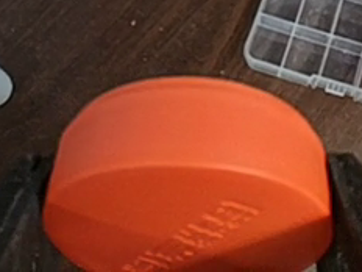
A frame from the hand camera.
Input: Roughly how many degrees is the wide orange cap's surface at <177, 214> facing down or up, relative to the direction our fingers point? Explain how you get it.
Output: Normal (right, down, forward): x=-0.06, y=0.69, z=-0.72
Fingers: x=0.01, y=-0.75, z=0.66
Result: 5 deg up
